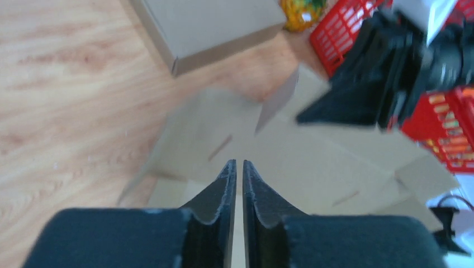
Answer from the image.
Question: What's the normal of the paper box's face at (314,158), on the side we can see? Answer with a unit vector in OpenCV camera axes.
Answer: (0.03, 0.67, -0.74)

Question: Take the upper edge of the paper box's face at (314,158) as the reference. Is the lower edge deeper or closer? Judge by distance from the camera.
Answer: deeper

